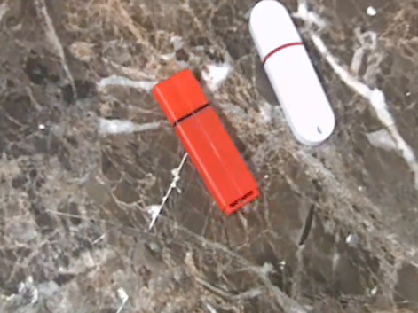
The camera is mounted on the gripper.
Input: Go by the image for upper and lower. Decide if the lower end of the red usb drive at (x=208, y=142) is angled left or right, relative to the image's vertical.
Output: Right.
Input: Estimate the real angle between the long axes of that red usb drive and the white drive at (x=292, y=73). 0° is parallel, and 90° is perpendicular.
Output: 9 deg.
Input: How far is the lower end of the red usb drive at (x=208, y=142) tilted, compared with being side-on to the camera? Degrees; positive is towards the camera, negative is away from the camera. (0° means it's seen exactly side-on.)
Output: 12
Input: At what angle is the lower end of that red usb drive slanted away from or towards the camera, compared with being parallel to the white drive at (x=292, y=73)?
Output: Away by 2 deg.
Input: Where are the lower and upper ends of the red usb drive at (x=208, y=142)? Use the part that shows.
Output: (x=246, y=206) and (x=170, y=76)
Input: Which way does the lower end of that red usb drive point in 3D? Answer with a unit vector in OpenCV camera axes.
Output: (0.52, 0.83, -0.19)
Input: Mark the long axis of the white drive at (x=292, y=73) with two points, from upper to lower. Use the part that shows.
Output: (x=261, y=1) and (x=321, y=142)
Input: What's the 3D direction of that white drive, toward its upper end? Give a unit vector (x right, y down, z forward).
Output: (-0.38, -0.90, 0.23)
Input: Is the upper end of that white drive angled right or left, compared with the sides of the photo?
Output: Left.
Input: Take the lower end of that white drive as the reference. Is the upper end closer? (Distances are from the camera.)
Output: No.
